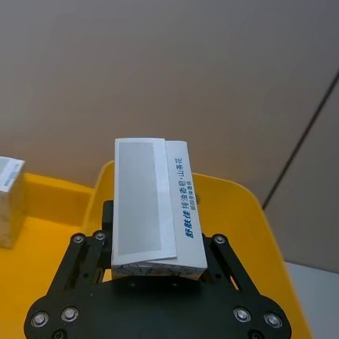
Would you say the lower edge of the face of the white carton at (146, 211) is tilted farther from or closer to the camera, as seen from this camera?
closer to the camera
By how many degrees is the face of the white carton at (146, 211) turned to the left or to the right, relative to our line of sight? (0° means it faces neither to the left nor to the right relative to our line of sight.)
4 degrees to the right
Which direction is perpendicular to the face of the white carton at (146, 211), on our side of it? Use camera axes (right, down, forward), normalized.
(0.11, -0.58, -0.81)
